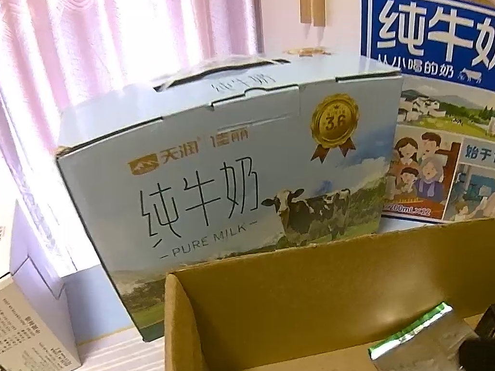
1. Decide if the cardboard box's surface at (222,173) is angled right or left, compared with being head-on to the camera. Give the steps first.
Normal (right, down, forward): [0.41, 0.44, -0.80]
Result: right
